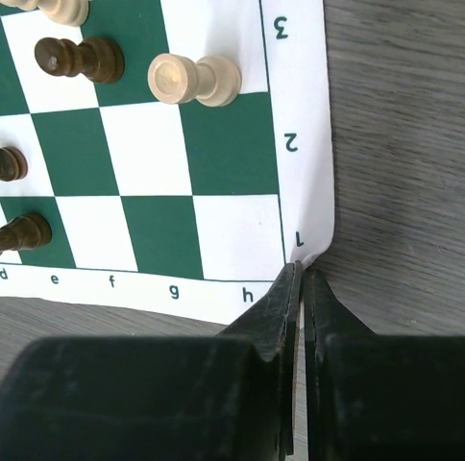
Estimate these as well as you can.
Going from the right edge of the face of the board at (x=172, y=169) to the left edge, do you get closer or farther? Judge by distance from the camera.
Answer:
Farther.
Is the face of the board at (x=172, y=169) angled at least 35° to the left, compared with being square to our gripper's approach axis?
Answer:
No.
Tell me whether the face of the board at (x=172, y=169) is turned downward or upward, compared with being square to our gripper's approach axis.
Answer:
Up.
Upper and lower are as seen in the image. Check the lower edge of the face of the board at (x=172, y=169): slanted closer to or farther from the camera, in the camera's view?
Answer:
Farther.
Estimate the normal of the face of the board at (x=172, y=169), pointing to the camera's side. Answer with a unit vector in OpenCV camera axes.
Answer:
[-0.44, 0.34, -0.83]
